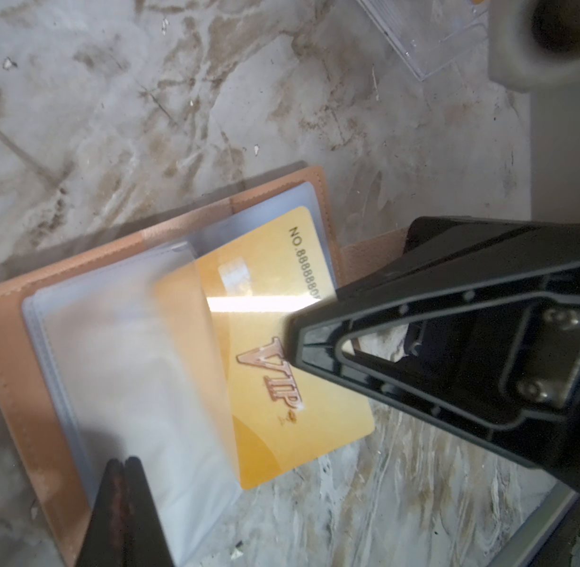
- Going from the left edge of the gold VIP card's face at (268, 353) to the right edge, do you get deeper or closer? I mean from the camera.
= Deeper
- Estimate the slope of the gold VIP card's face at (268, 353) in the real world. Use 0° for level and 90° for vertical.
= 24 deg
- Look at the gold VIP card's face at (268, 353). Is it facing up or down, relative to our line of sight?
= Down
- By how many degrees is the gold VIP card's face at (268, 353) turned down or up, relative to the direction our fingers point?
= 21 deg up
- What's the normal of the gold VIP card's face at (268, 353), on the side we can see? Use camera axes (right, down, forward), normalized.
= (0.51, 0.08, -0.86)
